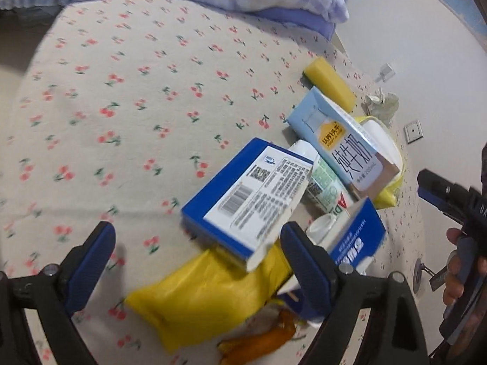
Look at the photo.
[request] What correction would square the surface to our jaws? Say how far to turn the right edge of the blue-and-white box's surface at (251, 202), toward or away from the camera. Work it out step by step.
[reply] Normal (right, down, forward): x=-0.05, y=-0.64, z=-0.77
Line between the fingertips: x=0.98, y=0.00, z=0.22
Result: turn it away from the camera by 13°
